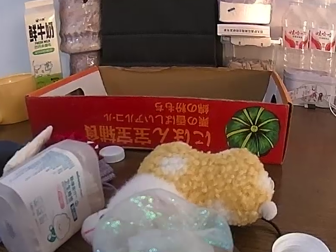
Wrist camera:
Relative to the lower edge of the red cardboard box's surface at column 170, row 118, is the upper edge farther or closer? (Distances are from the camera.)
Closer

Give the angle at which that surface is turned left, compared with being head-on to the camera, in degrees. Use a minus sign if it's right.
14

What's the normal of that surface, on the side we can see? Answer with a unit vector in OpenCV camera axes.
x=-0.23, y=0.36, z=-0.90

